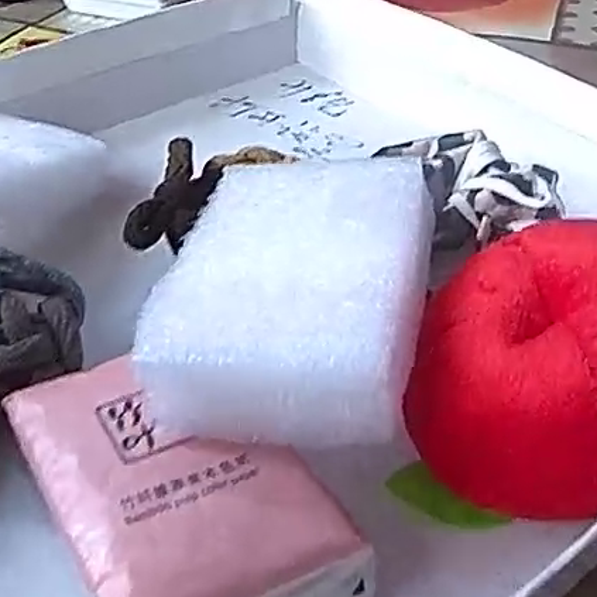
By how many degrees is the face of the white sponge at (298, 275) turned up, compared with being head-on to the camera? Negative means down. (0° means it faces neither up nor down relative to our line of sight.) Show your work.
Normal (right, down, forward): (-0.09, -0.82, -0.57)
Result: 57
